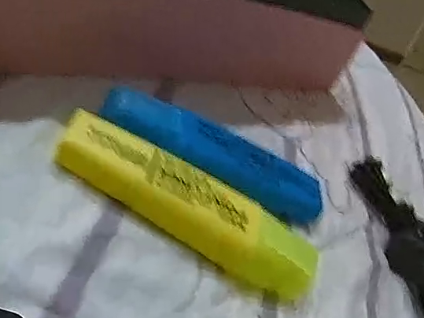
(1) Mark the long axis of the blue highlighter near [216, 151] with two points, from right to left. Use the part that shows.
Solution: [321, 214] and [106, 92]
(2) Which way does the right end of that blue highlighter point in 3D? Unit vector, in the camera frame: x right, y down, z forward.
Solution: [0.83, 0.42, 0.37]
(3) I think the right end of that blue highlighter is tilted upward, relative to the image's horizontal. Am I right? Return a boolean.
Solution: false
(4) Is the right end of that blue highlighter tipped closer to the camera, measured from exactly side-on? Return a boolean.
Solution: false
